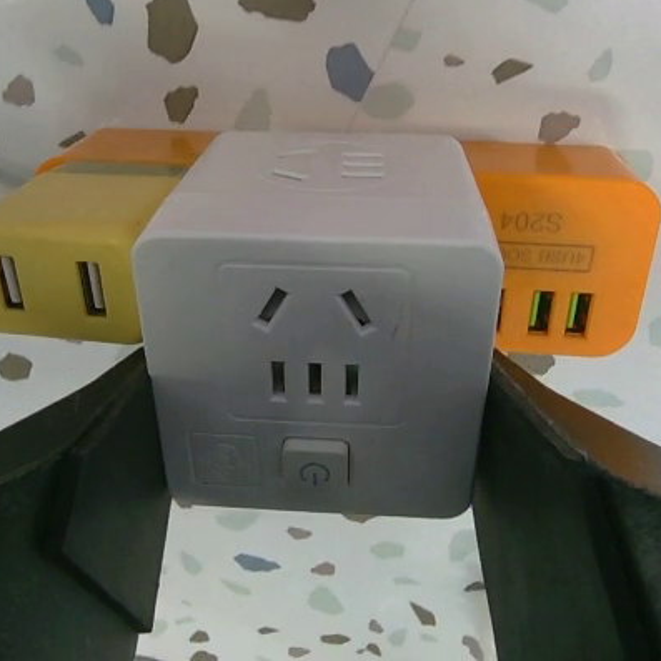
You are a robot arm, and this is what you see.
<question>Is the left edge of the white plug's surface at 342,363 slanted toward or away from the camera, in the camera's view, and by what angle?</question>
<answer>4 deg away</answer>
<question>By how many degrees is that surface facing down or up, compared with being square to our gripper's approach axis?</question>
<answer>24 deg up</answer>
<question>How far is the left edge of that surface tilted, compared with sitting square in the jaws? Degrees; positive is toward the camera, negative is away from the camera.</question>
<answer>-4</answer>
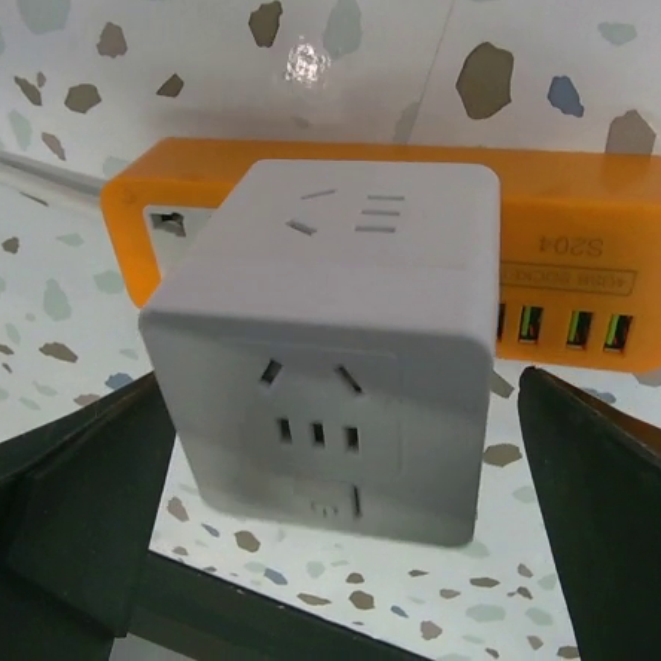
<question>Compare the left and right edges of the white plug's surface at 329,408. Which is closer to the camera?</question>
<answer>right</answer>
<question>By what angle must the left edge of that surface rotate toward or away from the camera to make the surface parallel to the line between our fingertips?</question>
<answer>turn it 11 deg toward the camera</answer>
